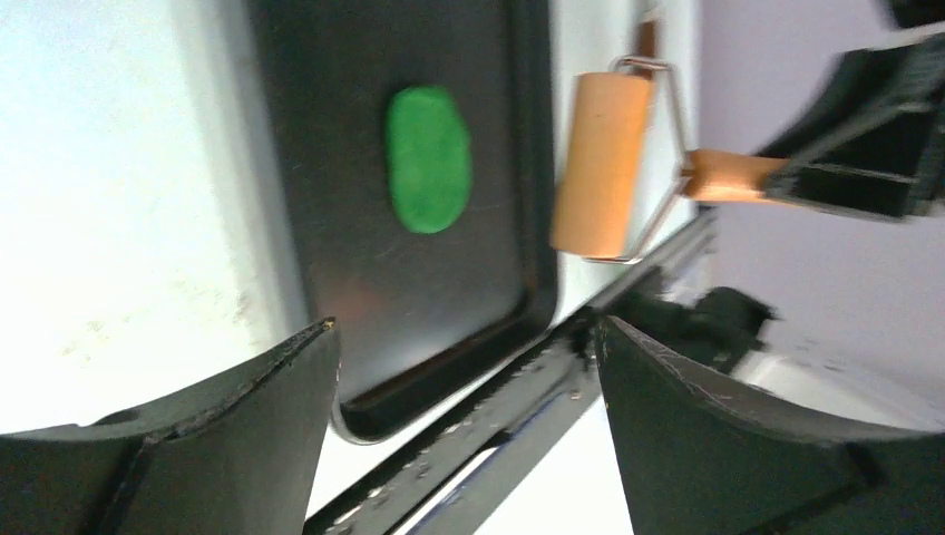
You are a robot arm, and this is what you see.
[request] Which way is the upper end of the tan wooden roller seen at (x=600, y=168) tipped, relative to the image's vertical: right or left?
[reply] right
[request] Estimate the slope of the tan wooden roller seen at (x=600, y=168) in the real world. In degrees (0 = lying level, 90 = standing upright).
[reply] 3°
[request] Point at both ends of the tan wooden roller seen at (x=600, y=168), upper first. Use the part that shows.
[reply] (x=616, y=73) and (x=585, y=257)
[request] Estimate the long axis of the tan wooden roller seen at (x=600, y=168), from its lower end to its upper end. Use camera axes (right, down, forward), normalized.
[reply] x=0.13, y=-0.98, z=-0.17
